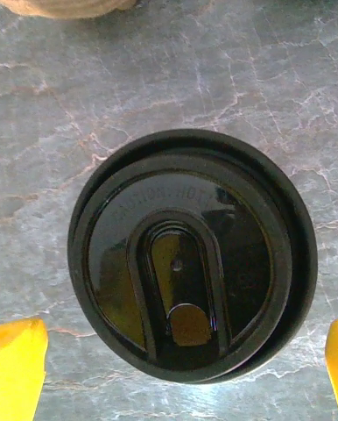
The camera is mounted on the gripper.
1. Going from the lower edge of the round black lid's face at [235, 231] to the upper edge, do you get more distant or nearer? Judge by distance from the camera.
nearer
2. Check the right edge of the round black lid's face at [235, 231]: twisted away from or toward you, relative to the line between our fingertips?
toward
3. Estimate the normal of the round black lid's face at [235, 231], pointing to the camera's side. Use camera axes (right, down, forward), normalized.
x=-0.22, y=0.16, z=-0.96
